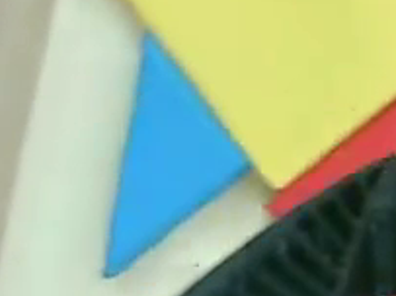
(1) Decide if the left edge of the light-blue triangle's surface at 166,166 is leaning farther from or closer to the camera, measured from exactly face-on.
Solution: Farther
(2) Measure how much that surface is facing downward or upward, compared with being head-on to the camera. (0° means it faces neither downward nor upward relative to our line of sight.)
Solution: Up by 2 degrees
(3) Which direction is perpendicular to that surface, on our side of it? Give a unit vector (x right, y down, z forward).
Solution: (-0.29, -0.05, -0.96)
